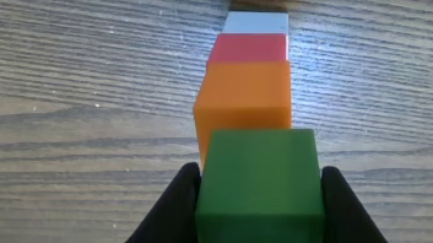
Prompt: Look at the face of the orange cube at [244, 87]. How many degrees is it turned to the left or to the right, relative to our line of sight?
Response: 1° left

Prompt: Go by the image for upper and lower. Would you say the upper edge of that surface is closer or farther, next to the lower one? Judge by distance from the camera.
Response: farther

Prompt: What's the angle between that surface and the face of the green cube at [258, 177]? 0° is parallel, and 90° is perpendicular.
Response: 5°

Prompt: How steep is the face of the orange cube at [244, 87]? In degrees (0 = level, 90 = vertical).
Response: 83°

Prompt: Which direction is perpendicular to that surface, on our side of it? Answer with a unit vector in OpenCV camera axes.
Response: [-0.05, -0.75, -0.65]

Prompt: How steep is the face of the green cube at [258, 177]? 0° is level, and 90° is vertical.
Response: 78°

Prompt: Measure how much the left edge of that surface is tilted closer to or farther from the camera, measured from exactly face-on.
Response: 2° farther

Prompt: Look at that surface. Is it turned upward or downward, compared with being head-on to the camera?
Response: up

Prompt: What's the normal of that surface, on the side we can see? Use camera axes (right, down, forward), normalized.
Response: [-0.09, -0.70, -0.71]

